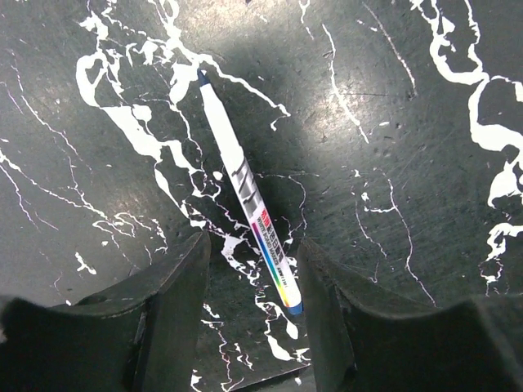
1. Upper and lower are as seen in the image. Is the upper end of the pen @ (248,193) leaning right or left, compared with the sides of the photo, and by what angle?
23 degrees left
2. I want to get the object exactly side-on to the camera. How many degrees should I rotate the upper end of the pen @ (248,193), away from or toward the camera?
turn it 24 degrees away from the camera
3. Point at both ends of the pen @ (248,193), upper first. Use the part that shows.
(196,70) and (298,313)
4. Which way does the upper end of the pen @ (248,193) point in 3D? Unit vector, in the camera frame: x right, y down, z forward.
x=-0.35, y=-0.86, z=-0.37
